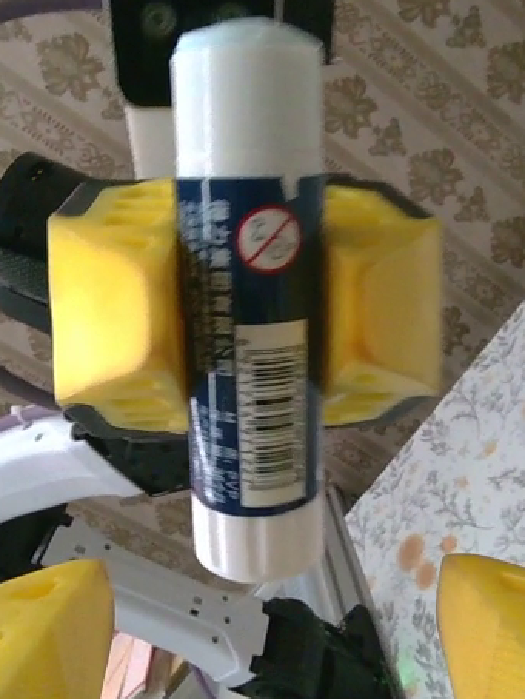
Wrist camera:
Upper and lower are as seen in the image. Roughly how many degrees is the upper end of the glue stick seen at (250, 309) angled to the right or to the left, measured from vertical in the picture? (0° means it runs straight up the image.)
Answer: 0 degrees
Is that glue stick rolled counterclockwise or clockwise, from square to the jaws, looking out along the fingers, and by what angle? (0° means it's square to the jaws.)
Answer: CW by 1 degree
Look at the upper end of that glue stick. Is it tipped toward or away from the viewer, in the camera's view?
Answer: toward
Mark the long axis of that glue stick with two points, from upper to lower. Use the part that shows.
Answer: (248, 19) and (251, 582)
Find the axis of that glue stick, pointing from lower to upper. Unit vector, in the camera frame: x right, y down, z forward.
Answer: x=0.00, y=-0.98, z=-0.20
